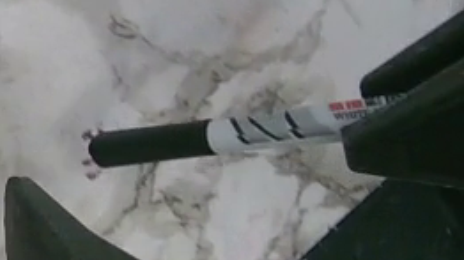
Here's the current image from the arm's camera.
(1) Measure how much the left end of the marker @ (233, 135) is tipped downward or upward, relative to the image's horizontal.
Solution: 7 degrees down.
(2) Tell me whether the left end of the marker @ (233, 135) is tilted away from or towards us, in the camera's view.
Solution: Away.
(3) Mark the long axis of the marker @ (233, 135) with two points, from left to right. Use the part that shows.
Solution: (89, 154) and (402, 113)
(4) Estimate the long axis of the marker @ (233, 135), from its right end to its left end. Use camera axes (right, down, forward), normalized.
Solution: (-0.87, 0.14, 0.48)
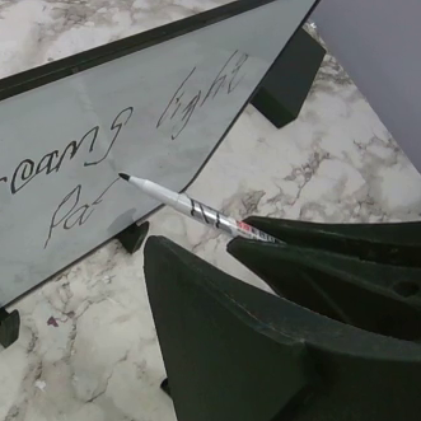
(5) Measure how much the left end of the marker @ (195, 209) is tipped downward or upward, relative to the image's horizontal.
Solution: 24 degrees up.
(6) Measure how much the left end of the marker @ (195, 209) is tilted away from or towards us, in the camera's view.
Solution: 3 degrees towards.
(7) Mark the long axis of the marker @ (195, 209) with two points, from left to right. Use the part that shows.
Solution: (119, 175) and (279, 247)
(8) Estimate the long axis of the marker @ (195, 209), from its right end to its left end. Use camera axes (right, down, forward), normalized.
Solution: (-0.90, -0.43, -0.07)
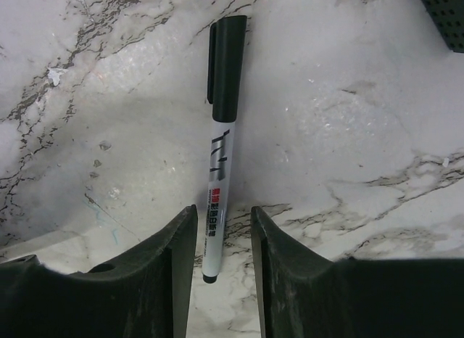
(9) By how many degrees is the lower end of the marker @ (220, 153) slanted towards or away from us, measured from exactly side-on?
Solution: 27 degrees away.
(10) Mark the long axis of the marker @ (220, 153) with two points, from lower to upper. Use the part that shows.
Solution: (212, 283) and (229, 14)
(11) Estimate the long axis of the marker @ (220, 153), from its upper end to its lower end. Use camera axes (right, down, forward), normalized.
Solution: (-0.07, 0.90, 0.43)
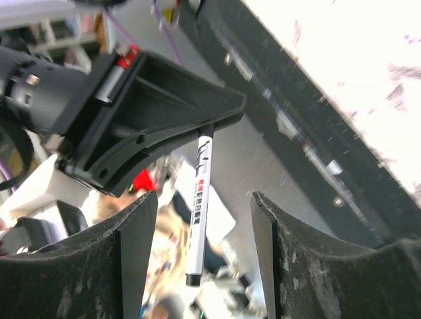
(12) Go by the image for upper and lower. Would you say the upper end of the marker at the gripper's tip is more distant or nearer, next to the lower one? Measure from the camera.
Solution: More distant.
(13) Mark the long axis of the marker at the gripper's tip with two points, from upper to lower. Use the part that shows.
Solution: (206, 124) and (193, 286)
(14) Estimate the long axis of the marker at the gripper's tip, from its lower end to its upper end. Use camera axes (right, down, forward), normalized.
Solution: (0.07, -0.93, 0.36)
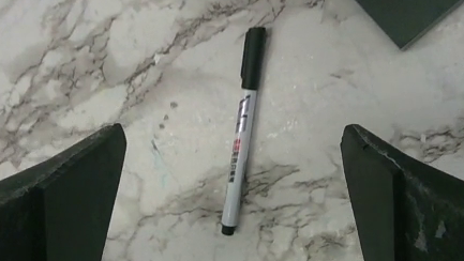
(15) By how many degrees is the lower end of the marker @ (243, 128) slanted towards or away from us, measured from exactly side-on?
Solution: 9 degrees away.
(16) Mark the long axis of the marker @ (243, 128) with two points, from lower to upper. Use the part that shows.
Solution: (228, 235) and (257, 27)
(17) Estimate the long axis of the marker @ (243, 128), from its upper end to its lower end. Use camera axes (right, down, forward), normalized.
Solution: (-0.14, 0.98, 0.16)
